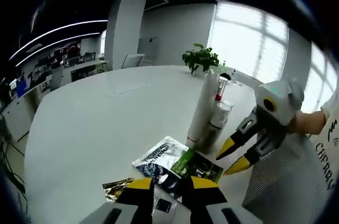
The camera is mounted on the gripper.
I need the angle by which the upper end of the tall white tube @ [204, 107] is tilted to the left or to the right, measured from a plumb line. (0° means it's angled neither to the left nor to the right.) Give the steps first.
Ends: upper [215, 67]; lower [191, 147]
Axis, lower to upper (right, down, forward): (0.10, -0.84, -0.53)
Up: (0.13, -0.85, -0.51)
Result: left by 1 degree

